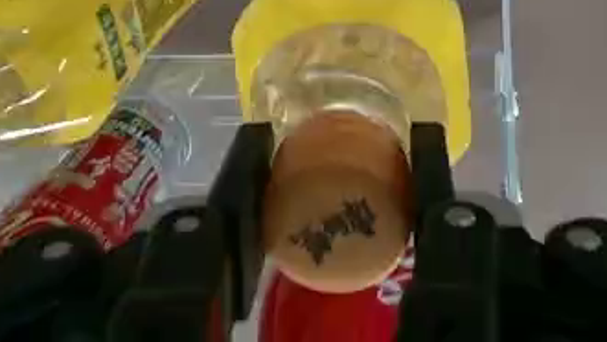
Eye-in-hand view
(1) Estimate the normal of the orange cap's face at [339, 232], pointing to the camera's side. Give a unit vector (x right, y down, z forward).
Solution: x=-0.04, y=0.47, z=-0.88
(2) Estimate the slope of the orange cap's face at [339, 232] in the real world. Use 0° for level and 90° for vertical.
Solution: 17°
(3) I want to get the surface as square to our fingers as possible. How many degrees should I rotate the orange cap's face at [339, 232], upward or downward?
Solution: Turn it up by 1°
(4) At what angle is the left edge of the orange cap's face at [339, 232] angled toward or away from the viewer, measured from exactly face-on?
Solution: 0°
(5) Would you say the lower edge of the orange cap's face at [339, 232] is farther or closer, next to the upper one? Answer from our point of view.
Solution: Farther
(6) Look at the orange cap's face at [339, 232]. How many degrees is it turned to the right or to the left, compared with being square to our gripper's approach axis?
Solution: Right by 4°
